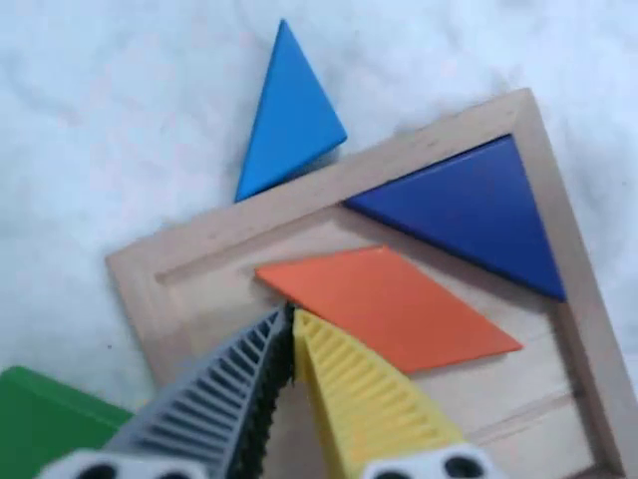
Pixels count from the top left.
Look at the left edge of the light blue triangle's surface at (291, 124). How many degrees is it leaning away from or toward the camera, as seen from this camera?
2° toward
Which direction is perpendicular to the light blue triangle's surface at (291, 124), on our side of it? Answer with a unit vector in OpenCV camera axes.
(0.09, 0.01, -1.00)
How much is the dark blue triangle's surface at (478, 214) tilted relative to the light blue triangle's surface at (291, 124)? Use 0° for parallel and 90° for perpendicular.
2°
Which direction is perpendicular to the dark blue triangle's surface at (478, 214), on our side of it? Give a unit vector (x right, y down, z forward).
(0.07, 0.02, -1.00)
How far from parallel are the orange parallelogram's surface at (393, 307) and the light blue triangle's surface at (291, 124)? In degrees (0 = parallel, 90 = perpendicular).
3°
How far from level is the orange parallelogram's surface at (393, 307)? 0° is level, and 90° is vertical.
1°
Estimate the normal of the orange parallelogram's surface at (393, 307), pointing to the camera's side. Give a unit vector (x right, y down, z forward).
(0.04, 0.01, -1.00)
